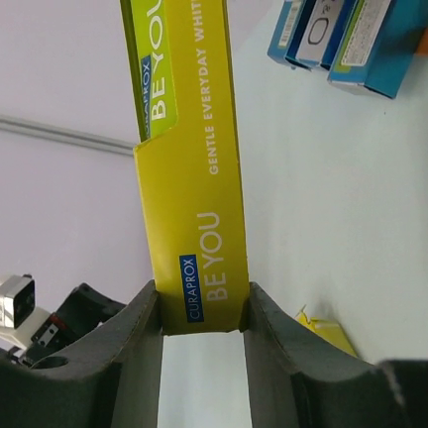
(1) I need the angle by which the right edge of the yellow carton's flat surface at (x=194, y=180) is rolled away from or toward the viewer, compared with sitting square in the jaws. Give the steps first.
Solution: Normal (right, down, forward): x=-0.06, y=0.15, z=-0.99
Line between the fingertips: x=1.00, y=-0.01, z=0.01
Result: Toward the viewer by 4 deg.
